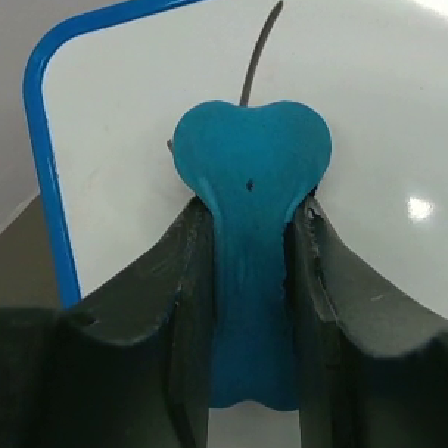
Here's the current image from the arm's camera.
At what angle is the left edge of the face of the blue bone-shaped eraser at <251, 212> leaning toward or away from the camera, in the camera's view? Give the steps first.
Normal (right, down, forward): x=-0.12, y=-0.02, z=-0.99
Result: 4° away from the camera
